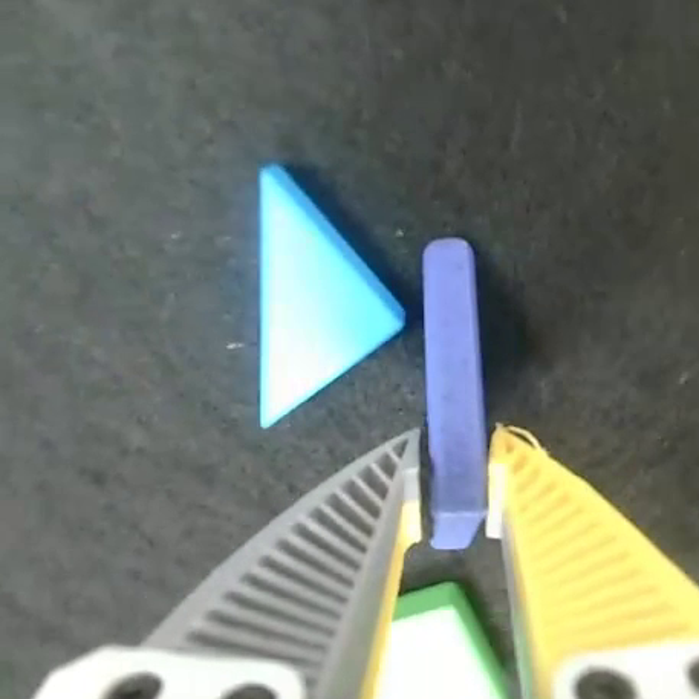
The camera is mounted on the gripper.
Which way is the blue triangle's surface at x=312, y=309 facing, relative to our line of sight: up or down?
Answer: down
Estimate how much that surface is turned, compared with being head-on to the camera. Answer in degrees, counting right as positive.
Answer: -12
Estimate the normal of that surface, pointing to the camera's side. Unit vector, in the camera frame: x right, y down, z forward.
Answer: [-0.14, 0.41, -0.90]
